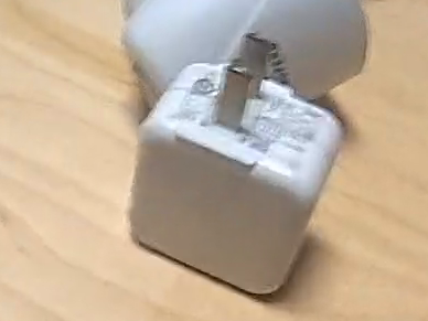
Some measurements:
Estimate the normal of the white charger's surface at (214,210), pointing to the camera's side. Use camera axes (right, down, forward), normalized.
x=-0.33, y=0.58, z=-0.74
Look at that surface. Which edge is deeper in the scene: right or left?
Left.
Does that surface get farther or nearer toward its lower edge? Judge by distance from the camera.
Farther.
